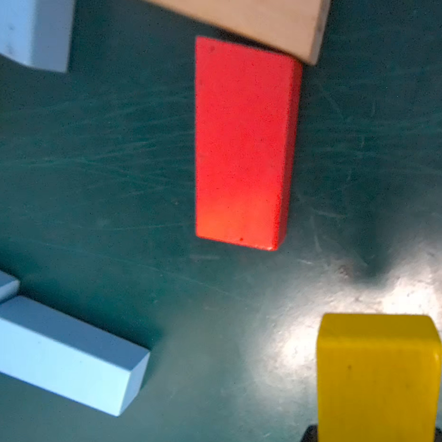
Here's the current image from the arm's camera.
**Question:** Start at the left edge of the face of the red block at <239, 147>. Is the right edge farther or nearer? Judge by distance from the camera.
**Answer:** nearer

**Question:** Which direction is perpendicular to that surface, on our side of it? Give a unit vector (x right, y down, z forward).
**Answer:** [-0.38, 0.21, -0.90]

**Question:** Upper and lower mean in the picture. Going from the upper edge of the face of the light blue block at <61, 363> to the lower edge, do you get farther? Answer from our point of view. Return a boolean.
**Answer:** true

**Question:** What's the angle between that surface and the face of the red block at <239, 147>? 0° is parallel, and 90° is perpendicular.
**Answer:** 1 deg

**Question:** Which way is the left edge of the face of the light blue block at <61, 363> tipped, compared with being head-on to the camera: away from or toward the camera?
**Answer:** away

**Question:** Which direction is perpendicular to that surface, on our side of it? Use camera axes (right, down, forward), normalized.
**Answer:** [-0.39, 0.22, -0.89]

